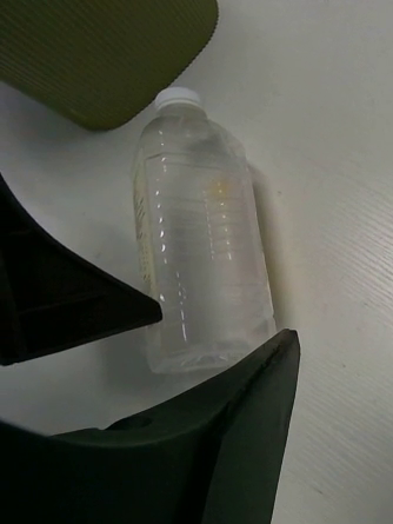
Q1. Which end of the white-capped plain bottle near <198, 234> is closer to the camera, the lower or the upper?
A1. lower

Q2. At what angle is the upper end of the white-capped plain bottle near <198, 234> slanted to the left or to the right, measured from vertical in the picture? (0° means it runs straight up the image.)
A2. left by 8 deg

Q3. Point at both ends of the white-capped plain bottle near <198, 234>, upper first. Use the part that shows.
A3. <177, 87> and <218, 368>

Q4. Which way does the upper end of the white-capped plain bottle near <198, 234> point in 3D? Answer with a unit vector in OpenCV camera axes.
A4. (-0.11, -0.91, 0.40)

